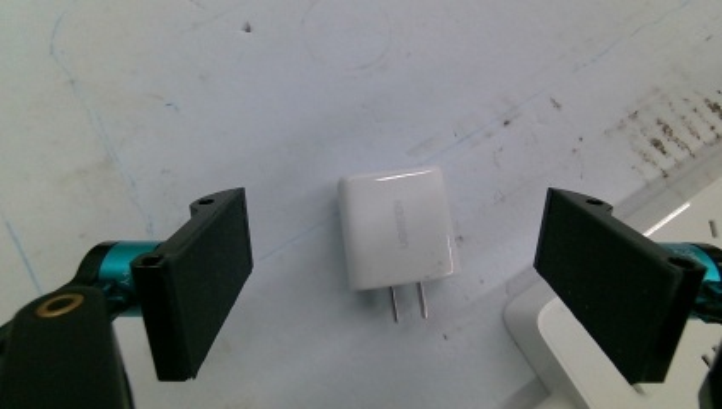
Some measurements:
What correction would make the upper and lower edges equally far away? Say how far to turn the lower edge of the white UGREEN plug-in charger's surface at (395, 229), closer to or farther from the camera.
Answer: turn it farther from the camera by 8°
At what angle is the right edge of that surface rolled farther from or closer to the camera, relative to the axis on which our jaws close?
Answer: farther by 2°
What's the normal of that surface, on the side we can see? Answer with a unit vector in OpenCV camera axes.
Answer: [0.03, -0.21, -0.98]
